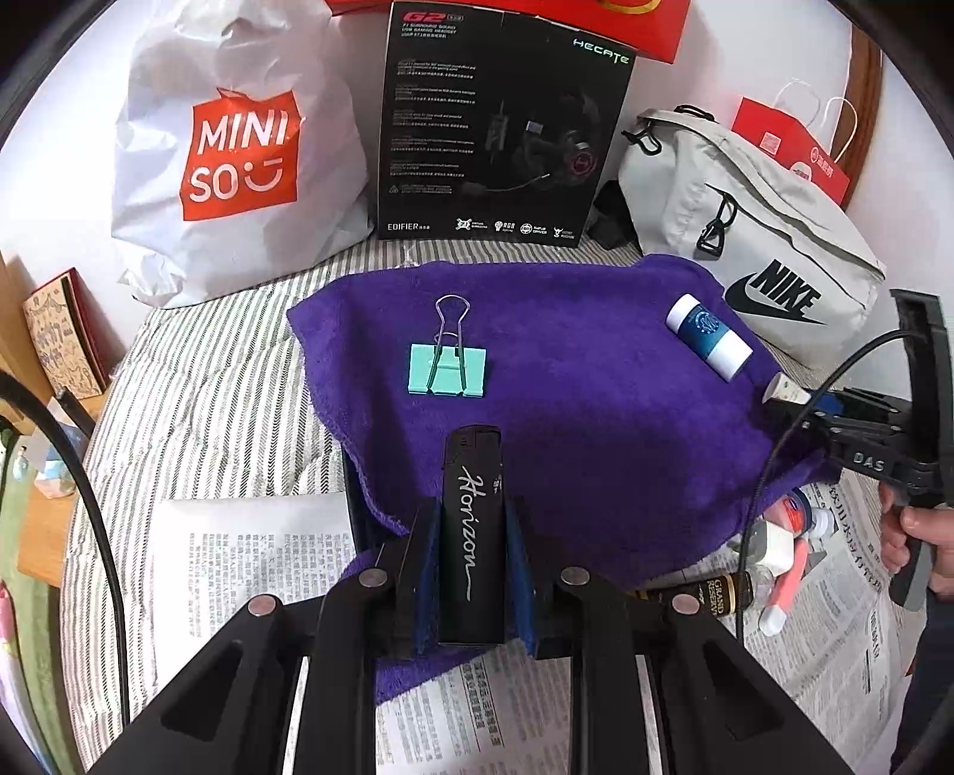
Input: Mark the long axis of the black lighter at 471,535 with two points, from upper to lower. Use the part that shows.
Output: 471,425 and 471,644
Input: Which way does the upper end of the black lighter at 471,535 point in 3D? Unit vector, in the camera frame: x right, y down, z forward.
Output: x=-0.01, y=-0.78, z=0.63
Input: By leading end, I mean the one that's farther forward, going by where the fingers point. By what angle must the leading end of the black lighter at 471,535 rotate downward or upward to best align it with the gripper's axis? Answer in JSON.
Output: {"turn": "down", "degrees": 40}
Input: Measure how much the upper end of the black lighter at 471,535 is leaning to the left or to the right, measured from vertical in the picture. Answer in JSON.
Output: {"direction": "none", "degrees": 0}
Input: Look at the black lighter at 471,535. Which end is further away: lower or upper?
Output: Upper.
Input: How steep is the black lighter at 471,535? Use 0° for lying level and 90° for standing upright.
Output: 3 degrees.
